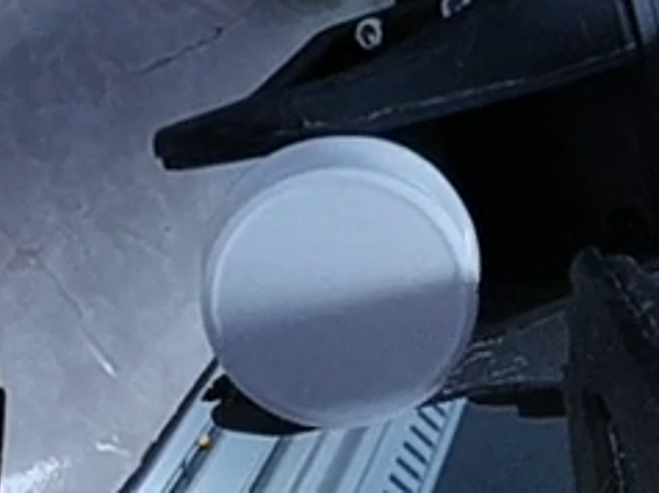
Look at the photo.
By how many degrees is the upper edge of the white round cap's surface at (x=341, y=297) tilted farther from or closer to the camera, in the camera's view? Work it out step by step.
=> Normal (right, down, forward): x=-0.01, y=0.14, z=-0.99
Result: 11 degrees closer to the camera
